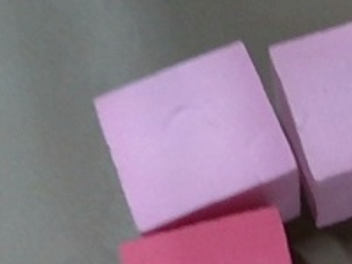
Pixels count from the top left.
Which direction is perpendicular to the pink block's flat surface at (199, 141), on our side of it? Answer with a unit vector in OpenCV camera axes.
(-0.18, -0.40, -0.90)
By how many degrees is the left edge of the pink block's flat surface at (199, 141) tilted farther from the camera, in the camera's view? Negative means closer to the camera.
10
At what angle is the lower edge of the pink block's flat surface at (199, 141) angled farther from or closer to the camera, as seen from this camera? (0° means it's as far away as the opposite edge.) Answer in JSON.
{"direction": "closer", "degrees": 23}
